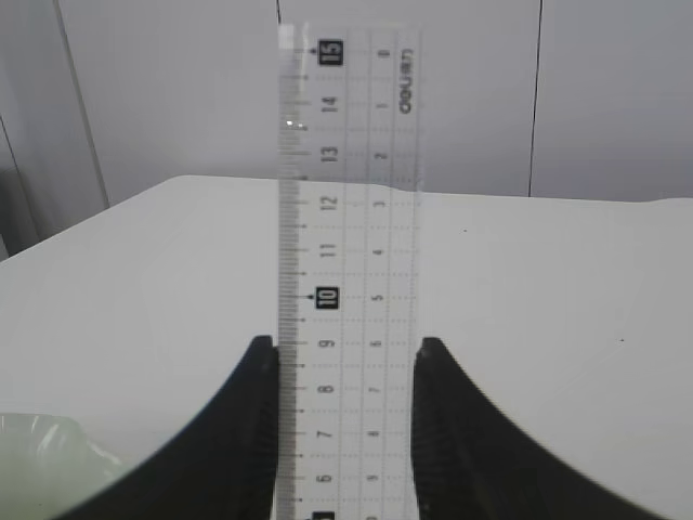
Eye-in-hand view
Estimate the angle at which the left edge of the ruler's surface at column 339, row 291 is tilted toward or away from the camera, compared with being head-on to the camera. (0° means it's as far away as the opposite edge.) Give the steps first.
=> Normal (right, down, forward): (0.04, 0.16, -0.99)
Result: toward by 2°
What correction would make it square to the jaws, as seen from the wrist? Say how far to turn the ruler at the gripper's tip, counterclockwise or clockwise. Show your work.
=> Ends: upper column 347, row 24; lower column 346, row 519
Axis, lower to upper (right, down, forward): (0.00, -0.99, -0.16)
Fingers: (-0.02, -0.45, 0.89)
Result: 0°
